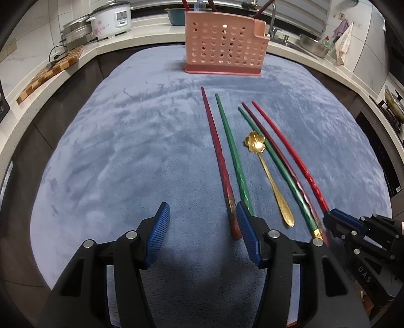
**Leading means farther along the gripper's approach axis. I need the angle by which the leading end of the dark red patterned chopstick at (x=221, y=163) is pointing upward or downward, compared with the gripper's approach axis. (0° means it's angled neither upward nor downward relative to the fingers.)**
42° upward.

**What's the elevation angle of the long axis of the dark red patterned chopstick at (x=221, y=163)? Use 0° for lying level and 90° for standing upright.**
1°.

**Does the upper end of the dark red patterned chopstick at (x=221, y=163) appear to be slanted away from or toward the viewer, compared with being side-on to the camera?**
Away from the viewer.

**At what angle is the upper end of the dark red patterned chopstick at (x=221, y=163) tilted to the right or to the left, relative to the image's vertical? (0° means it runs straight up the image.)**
13° to the left.

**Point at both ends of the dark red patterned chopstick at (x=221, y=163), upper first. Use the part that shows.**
(x=202, y=87) and (x=237, y=239)

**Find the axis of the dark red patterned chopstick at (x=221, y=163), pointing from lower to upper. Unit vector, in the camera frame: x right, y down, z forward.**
[-0.13, -0.84, 0.54]

